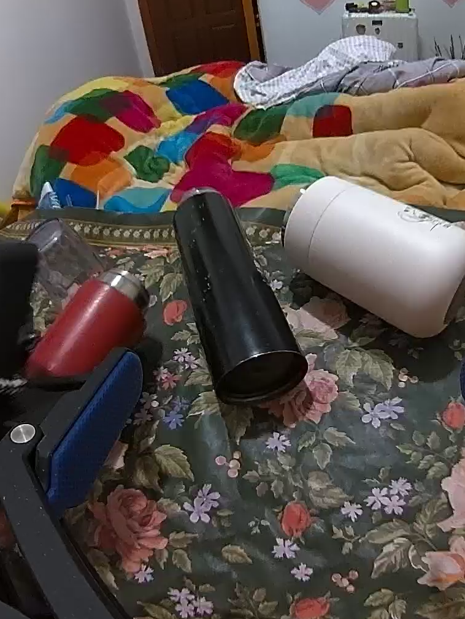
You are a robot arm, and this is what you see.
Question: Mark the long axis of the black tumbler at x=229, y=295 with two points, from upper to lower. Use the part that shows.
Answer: x=197, y=188 and x=266, y=401

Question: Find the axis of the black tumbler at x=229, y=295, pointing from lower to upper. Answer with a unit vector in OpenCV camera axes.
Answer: (-0.24, -0.75, 0.62)

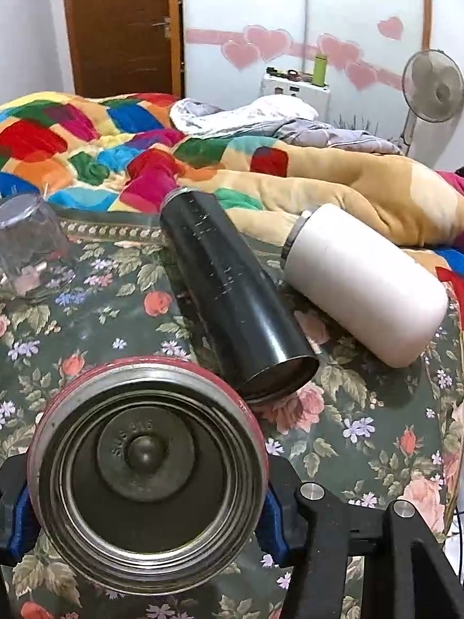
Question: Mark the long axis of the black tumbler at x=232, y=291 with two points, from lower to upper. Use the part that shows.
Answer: x=280, y=398 and x=176, y=189

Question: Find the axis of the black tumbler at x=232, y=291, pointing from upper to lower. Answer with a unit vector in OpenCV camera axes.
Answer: (0.35, 0.75, -0.56)

